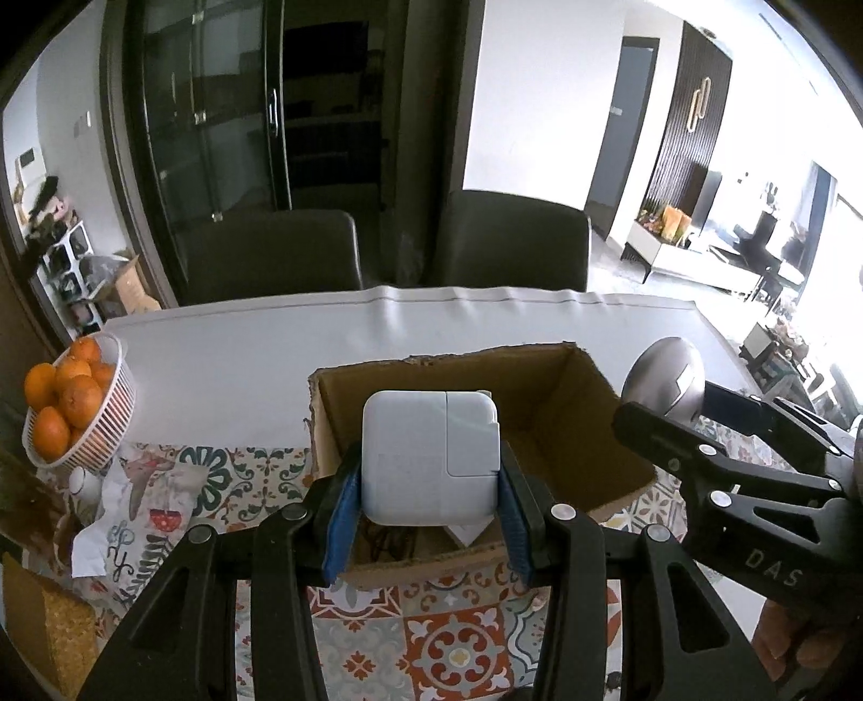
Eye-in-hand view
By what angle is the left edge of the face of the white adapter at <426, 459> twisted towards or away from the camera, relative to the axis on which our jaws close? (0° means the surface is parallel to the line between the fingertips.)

1 degree towards the camera.

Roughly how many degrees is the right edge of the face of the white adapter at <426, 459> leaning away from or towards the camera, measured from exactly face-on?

2 degrees away from the camera.

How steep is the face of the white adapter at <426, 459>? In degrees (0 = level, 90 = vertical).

24 degrees.

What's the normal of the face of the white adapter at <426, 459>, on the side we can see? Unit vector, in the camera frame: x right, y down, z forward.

[0.05, -0.35, -0.94]

